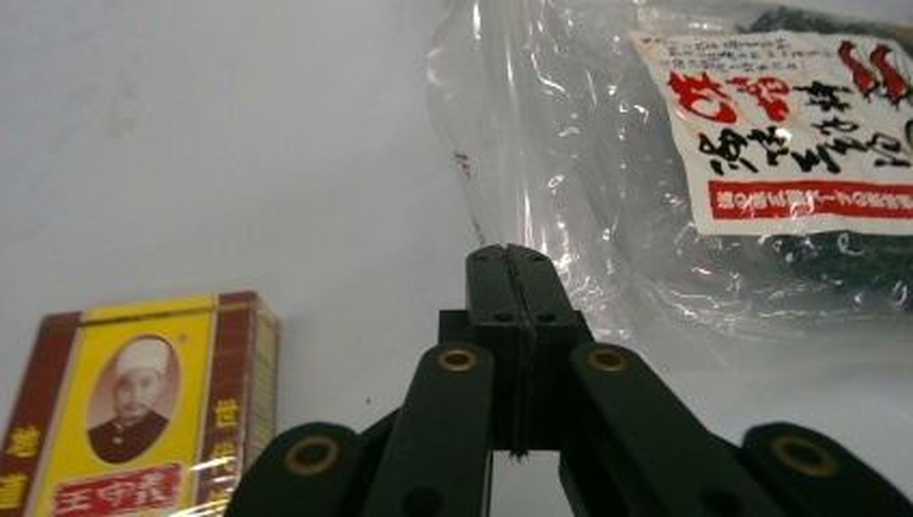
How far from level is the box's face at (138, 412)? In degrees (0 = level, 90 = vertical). 1°
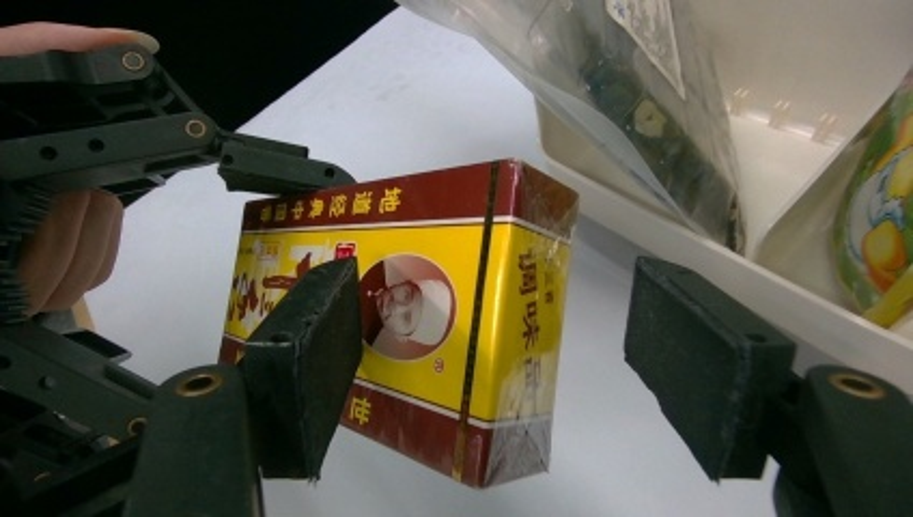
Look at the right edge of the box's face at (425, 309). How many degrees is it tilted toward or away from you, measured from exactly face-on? 45° toward
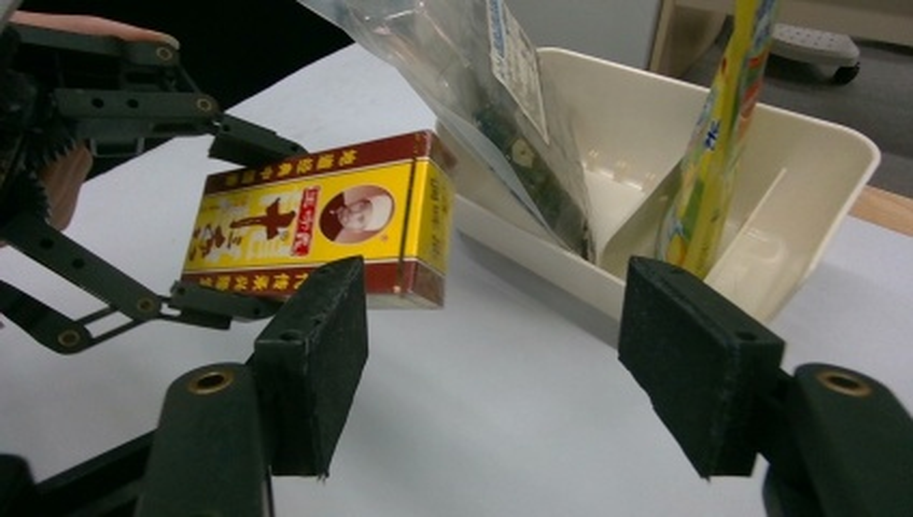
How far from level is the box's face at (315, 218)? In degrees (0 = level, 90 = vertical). 28°
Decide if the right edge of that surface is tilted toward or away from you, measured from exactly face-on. toward
